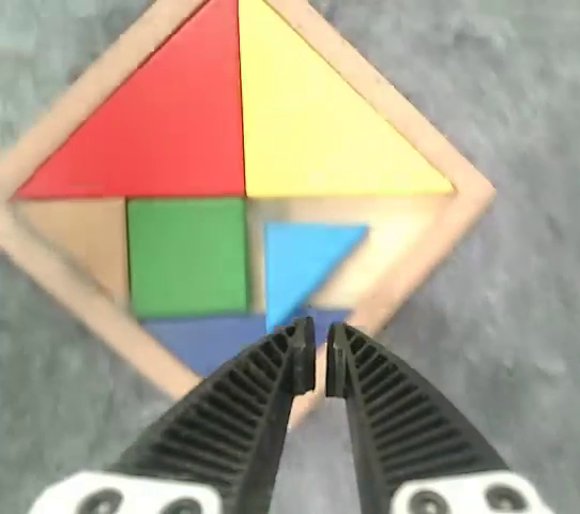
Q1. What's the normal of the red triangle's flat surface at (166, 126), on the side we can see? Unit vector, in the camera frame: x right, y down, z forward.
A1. (-0.02, -0.02, -1.00)

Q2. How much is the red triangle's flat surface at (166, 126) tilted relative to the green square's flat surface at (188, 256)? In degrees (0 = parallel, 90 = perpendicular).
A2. 1 degree.

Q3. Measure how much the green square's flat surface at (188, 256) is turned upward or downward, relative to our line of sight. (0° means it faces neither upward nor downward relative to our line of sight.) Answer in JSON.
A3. {"direction": "up", "degrees": 2}

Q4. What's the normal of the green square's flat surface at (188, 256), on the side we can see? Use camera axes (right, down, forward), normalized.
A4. (0.00, -0.04, -1.00)

